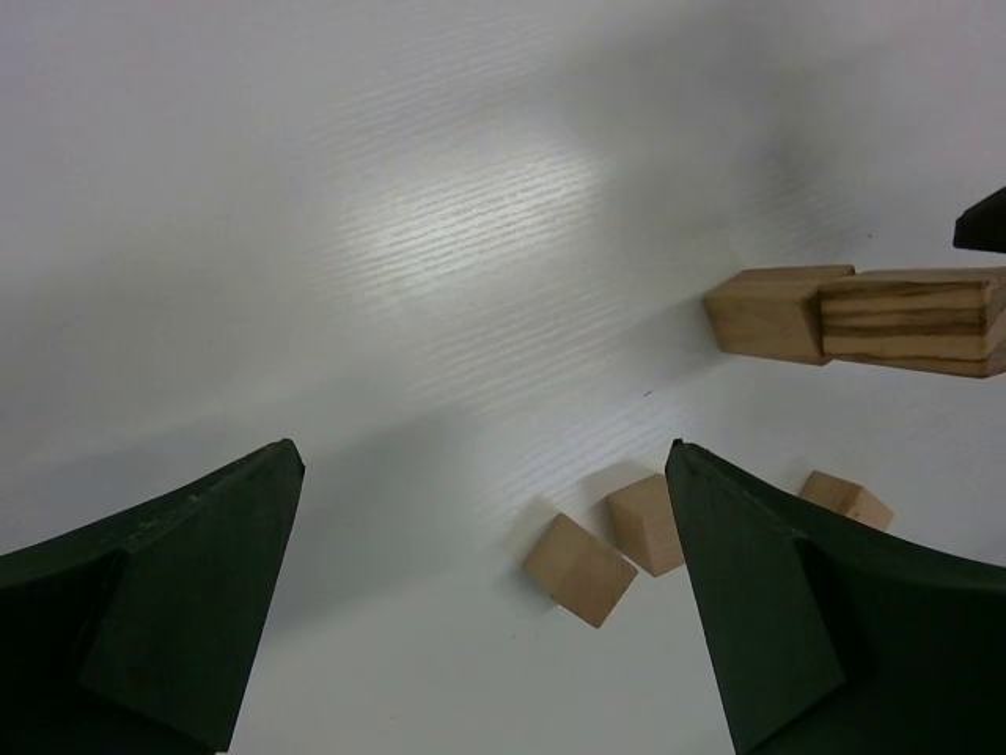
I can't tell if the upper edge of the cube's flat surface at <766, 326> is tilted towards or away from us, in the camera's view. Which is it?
Towards us.
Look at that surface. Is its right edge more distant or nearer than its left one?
Nearer.
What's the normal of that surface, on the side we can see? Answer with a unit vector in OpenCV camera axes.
[-0.86, 0.46, -0.23]
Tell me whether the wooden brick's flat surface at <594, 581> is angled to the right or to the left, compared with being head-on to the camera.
To the right.
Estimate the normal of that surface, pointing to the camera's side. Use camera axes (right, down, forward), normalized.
[0.29, 0.09, -0.95]
